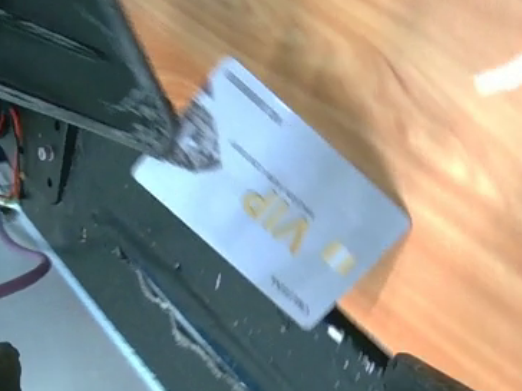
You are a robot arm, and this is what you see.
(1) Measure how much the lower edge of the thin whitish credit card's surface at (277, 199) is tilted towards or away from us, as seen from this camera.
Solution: away by 3 degrees
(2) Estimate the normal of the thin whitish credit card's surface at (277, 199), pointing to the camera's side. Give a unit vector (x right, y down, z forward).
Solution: (-0.02, 0.05, -1.00)
